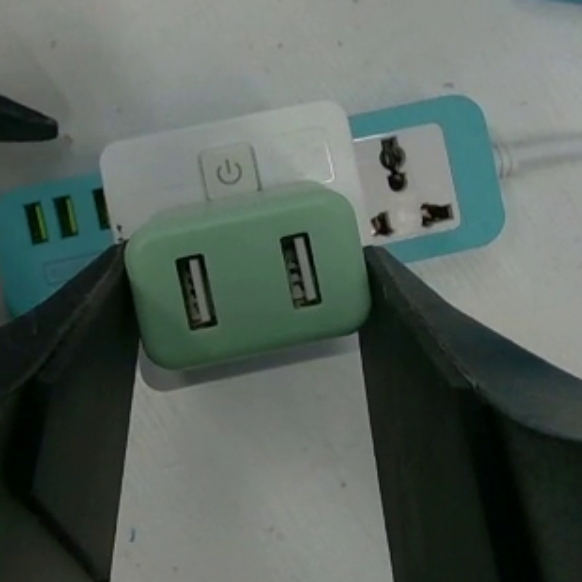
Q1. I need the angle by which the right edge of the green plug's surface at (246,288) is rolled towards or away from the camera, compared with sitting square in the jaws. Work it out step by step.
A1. Normal (right, down, forward): x=0.07, y=0.15, z=-0.99
Line between the fingertips: x=1.00, y=0.00, z=0.04
Result: 2° away from the camera

